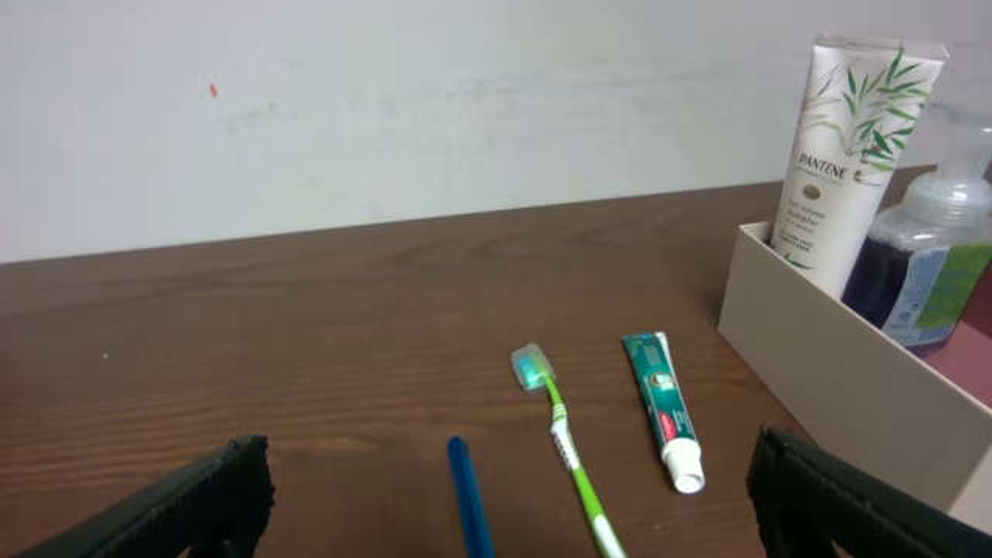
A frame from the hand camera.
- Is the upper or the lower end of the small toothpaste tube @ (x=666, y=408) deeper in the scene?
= Upper
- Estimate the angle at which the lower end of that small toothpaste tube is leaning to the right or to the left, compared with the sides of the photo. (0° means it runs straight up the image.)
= 17° right
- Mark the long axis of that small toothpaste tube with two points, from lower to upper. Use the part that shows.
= (x=692, y=492) and (x=643, y=331)
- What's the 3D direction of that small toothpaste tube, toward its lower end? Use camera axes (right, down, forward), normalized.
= x=-0.06, y=0.52, z=-0.85
